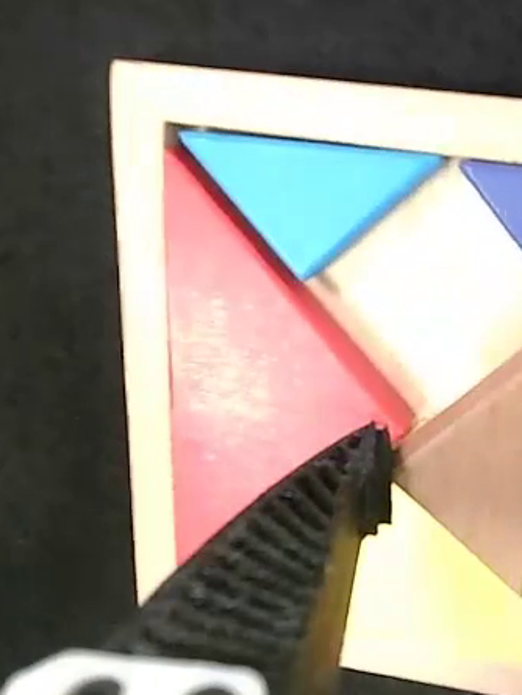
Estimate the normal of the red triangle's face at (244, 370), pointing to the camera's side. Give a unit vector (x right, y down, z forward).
x=-0.41, y=0.28, z=-0.87
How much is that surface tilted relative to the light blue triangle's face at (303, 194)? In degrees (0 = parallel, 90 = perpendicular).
3 degrees.
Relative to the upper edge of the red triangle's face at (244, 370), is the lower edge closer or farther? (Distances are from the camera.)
Farther.
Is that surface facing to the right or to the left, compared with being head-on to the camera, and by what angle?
Left by 26 degrees.
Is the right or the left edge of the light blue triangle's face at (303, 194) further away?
Left.
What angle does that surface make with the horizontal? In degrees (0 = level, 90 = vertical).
1 degree.
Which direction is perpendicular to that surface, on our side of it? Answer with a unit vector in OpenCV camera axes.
x=-0.36, y=0.25, z=-0.90
